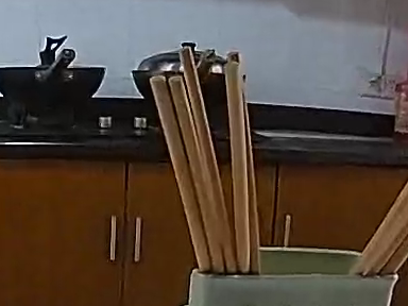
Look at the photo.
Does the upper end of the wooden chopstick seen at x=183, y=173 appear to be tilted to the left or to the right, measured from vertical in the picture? Left
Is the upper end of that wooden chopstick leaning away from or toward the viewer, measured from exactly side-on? Toward
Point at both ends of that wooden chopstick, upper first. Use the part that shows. x=157, y=77 and x=206, y=271
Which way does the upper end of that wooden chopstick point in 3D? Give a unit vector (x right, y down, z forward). x=-0.19, y=-0.84, z=-0.52
